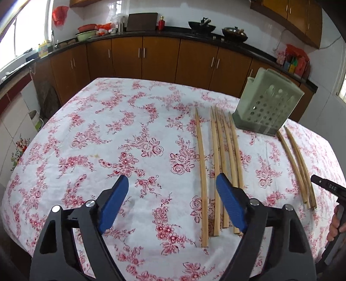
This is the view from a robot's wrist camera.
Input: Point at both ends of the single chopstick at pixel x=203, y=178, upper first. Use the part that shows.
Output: x=195, y=107 and x=205, y=247
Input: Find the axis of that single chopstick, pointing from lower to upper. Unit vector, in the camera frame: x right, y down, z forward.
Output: x=0.06, y=-0.72, z=0.69
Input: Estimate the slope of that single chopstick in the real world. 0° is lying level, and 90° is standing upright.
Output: 1 degree
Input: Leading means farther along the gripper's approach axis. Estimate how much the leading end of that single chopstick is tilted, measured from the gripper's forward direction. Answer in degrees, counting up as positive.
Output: 31
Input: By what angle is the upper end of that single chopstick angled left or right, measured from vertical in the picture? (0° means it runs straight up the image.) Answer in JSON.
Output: {"direction": "left", "degrees": 4}
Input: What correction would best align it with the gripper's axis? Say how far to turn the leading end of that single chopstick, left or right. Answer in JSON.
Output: {"turn": "left", "degrees": 4}
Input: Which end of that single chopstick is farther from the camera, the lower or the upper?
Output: upper
